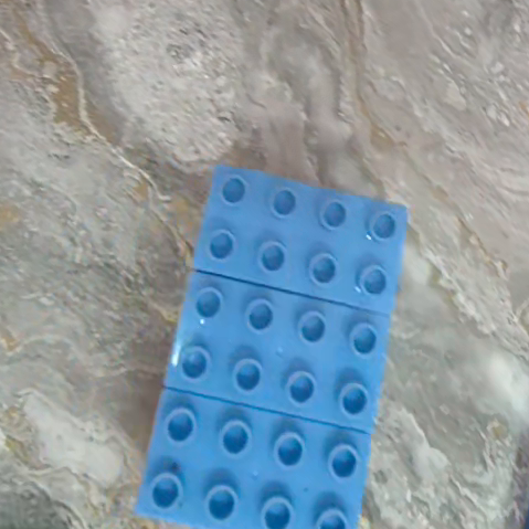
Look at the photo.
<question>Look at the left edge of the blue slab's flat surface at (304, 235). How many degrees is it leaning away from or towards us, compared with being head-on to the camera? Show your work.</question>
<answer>Normal (right, down, forward): (0.03, -0.02, -1.00)
Result: Towards by 4 degrees</answer>
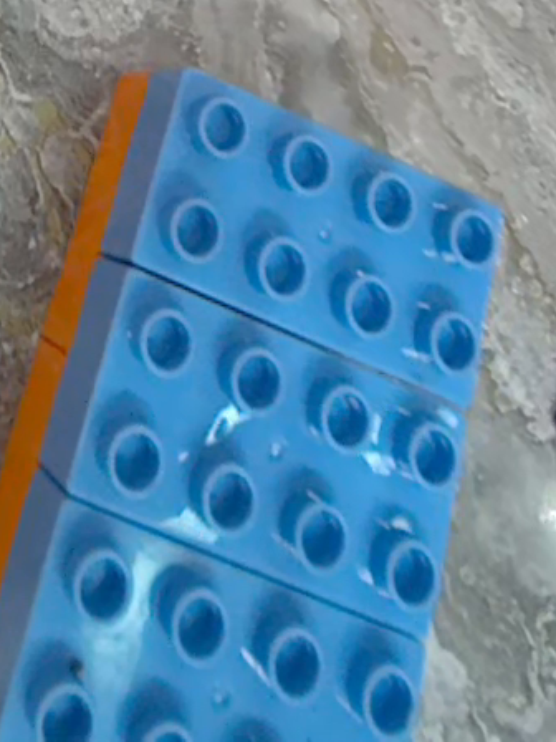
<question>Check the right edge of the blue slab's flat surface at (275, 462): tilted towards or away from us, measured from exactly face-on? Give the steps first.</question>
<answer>Normal (right, down, forward): (0.42, 0.12, -0.90)
Result: Away</answer>
